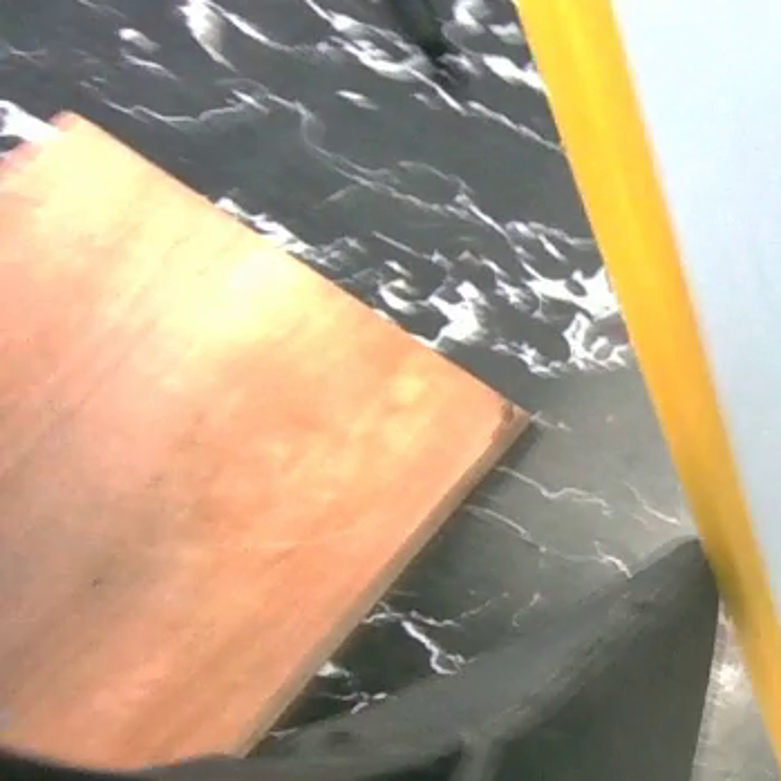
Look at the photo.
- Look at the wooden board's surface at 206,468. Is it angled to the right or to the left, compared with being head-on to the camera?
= to the left
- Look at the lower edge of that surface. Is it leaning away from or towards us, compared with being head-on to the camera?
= towards us
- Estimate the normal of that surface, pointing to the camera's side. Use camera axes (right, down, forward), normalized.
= x=-0.35, y=-0.39, z=-0.85
